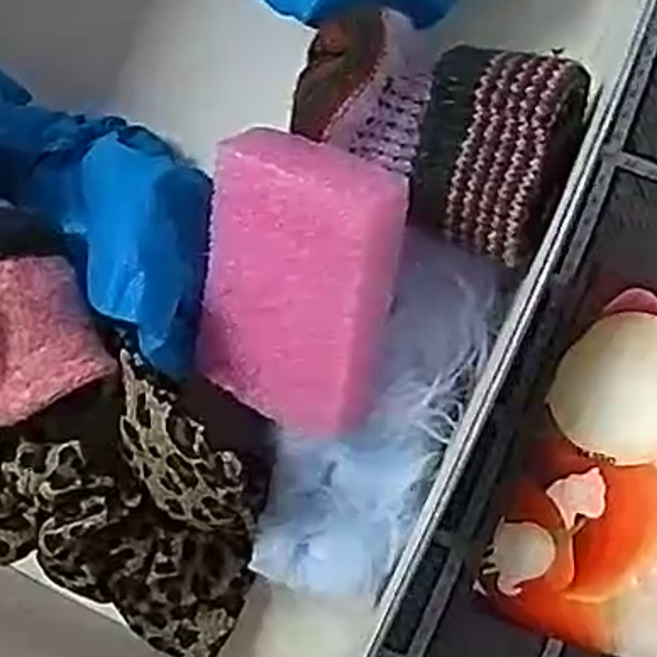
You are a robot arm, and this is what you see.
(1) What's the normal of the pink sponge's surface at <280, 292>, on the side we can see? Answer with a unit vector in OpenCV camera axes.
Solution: (-0.45, 0.40, -0.80)
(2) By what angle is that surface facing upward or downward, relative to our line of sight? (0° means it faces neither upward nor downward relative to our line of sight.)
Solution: 25° down.
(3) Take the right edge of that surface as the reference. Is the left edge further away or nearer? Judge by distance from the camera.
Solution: Further away.
